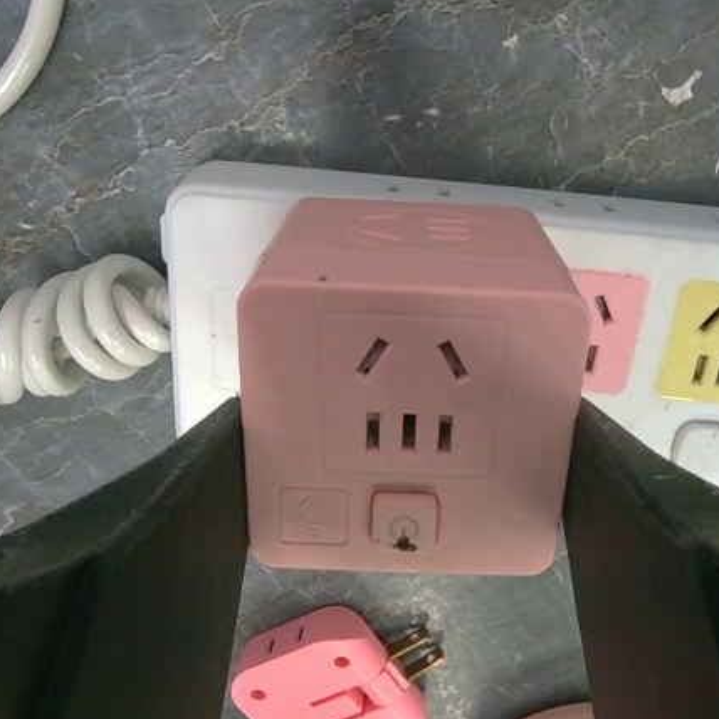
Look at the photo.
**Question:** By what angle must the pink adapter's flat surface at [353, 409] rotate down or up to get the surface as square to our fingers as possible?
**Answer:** Turn it down by 29 degrees.

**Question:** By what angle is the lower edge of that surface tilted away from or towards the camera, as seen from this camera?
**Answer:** Away by 29 degrees.

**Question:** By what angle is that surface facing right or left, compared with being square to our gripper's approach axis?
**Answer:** Right by 1 degree.

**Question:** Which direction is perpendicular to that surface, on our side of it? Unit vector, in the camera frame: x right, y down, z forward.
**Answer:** x=-0.06, y=0.42, z=-0.91

